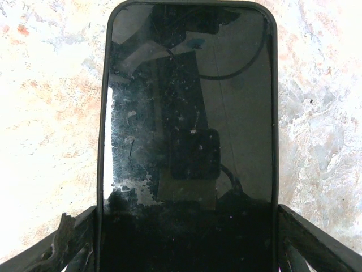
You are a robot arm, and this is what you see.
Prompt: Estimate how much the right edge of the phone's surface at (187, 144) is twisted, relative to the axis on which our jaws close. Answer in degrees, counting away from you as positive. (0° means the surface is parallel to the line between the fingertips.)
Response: 4

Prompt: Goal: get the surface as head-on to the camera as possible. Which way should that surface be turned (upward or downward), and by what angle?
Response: turn it down by 1°

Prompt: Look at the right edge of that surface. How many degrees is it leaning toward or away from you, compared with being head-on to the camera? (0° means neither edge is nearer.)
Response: away by 4°

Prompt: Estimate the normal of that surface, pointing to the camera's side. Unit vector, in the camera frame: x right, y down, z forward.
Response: [0.04, -0.06, -1.00]

